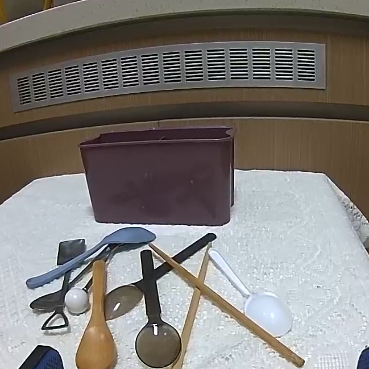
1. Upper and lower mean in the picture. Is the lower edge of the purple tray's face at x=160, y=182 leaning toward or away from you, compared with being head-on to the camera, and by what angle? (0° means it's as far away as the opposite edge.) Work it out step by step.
Normal (right, down, forward): x=-0.22, y=0.35, z=-0.91
Result: Away from me by 21°.
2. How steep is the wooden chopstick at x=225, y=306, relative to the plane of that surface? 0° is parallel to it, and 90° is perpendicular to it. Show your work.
Ends: right x=303, y=364; left x=148, y=245
Axis, left to right (right, down, forward): x=0.55, y=0.25, z=-0.80
Other normal: x=-0.22, y=0.35, z=-0.91
Result: 44°.
